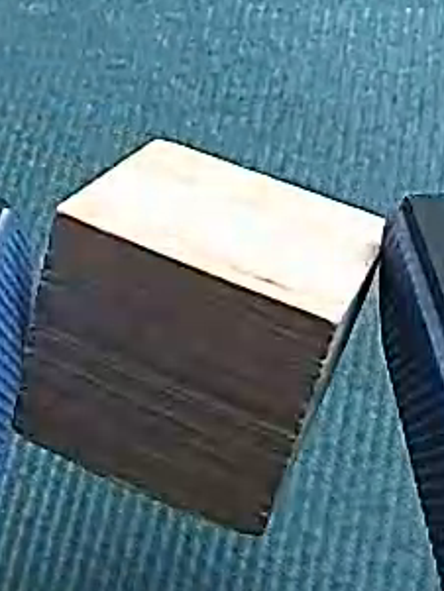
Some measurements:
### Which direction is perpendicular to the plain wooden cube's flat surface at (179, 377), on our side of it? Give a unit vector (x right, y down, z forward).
(-0.35, 0.41, -0.84)

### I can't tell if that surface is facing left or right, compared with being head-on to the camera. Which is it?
Left.

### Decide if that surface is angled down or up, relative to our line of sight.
Down.

